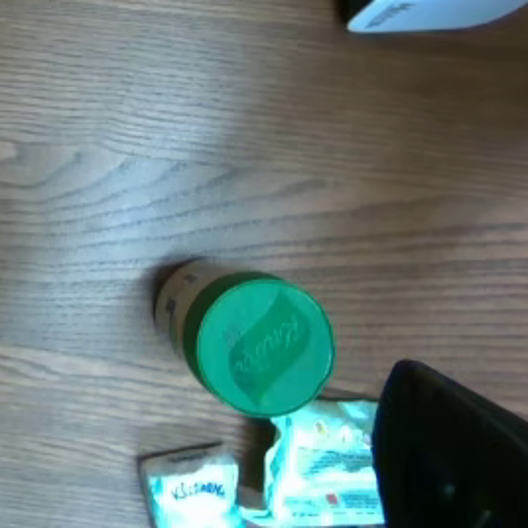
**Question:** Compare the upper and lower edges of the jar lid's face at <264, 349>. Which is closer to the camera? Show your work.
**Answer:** Normal (right, down, forward): x=0.42, y=0.12, z=-0.90
Result: Upper

